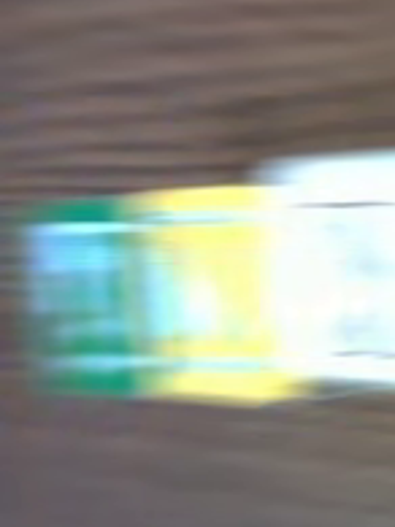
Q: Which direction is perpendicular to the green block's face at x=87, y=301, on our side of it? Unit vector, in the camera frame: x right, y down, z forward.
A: [-0.87, 0.02, -0.49]
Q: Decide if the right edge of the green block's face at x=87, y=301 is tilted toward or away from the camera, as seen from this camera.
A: Toward
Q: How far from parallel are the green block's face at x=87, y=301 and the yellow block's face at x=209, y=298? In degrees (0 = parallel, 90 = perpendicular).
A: 0 degrees
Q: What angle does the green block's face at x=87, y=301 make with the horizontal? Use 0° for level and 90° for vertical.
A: 1 degree
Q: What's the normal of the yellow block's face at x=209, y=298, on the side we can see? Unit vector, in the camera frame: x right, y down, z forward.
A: [-0.87, 0.02, -0.50]
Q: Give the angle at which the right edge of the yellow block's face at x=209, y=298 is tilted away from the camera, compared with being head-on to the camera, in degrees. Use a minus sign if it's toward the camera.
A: -60
